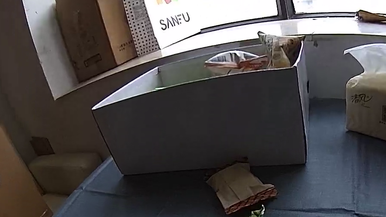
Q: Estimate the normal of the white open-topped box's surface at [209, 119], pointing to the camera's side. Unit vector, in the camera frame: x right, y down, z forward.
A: [-0.37, 0.39, -0.84]
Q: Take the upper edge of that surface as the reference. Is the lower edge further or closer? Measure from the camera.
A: further
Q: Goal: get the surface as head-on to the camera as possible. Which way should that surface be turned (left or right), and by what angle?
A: turn it 21° right
